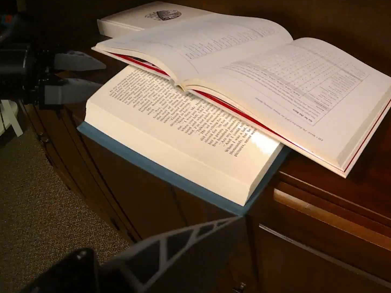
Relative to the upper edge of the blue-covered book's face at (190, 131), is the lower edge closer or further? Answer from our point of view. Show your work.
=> Normal (right, down, forward): (-0.33, -0.55, -0.77)
Result: closer
